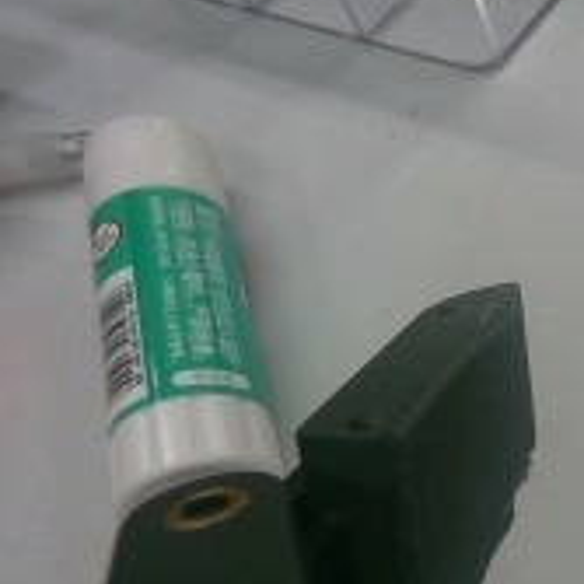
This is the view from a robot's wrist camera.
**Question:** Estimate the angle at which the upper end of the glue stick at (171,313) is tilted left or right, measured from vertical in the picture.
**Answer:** 6 degrees left.

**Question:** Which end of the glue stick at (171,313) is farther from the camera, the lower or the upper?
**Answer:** The upper end.

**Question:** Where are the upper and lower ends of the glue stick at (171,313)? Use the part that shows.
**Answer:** (150,117) and (191,502)

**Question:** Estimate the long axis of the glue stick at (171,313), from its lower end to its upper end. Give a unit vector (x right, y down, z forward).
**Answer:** x=-0.12, y=-0.72, z=0.68

